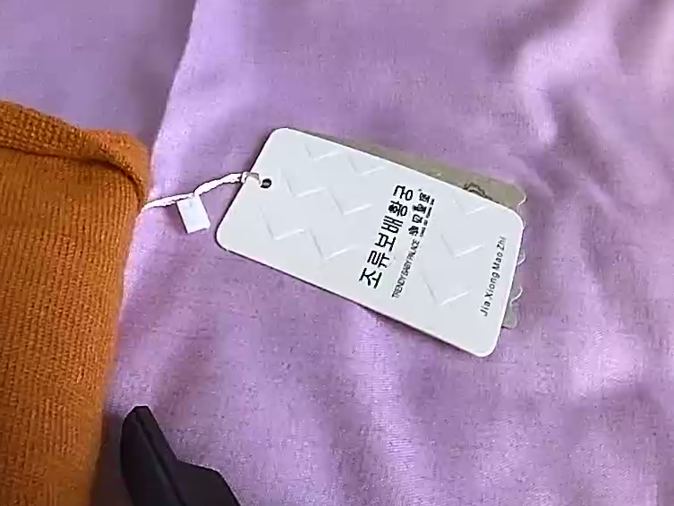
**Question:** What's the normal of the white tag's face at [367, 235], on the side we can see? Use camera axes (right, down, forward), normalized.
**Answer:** x=0.02, y=-0.56, z=-0.83

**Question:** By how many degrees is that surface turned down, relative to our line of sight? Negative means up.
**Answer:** -36

